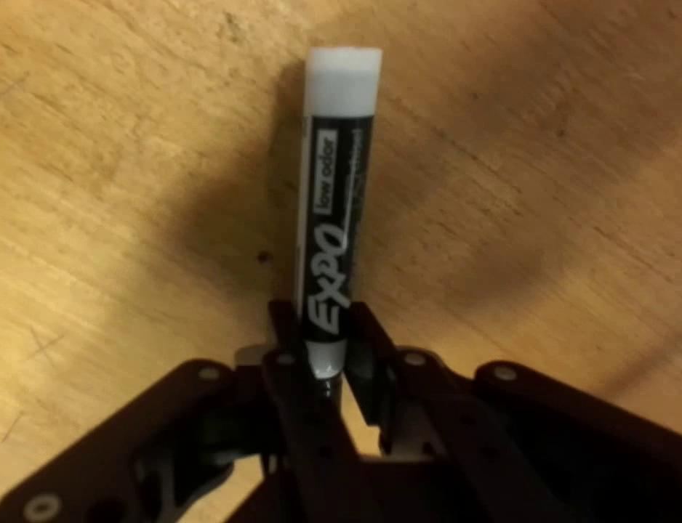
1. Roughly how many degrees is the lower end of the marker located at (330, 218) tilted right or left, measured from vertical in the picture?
5° left
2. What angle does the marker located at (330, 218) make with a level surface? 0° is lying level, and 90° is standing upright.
1°
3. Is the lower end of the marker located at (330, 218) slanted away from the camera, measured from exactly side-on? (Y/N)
Y
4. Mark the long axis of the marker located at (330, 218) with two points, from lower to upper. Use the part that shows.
(317, 379) and (344, 47)
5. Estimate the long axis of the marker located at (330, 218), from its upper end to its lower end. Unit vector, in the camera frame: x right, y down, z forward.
[-0.08, 0.92, 0.38]
